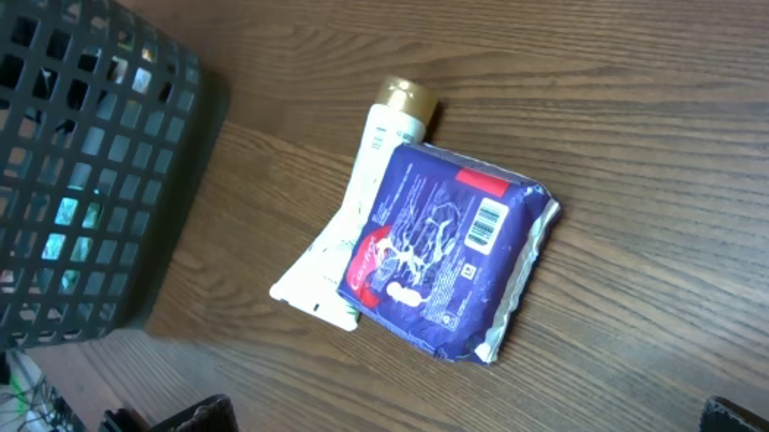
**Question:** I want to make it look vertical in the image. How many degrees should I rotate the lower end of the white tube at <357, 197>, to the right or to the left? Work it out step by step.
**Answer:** Ends: lower <302, 312>; upper <412, 82>
Result: turn it 26° to the right

